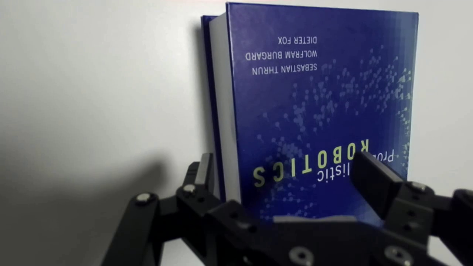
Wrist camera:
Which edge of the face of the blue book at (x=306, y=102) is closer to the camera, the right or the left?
left
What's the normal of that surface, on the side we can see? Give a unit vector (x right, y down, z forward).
x=0.45, y=0.16, z=-0.88
